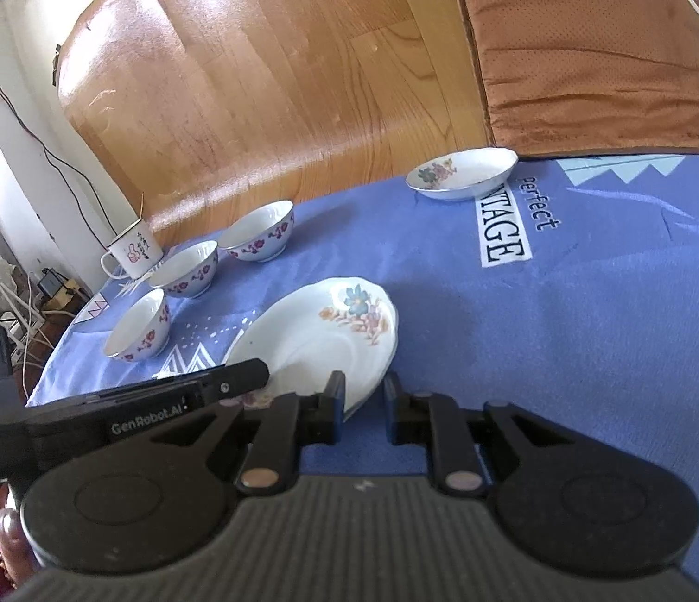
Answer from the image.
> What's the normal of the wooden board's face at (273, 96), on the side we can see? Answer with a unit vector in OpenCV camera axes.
(-0.24, 0.70, -0.67)
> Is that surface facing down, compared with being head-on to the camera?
yes
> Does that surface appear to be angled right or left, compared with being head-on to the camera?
left
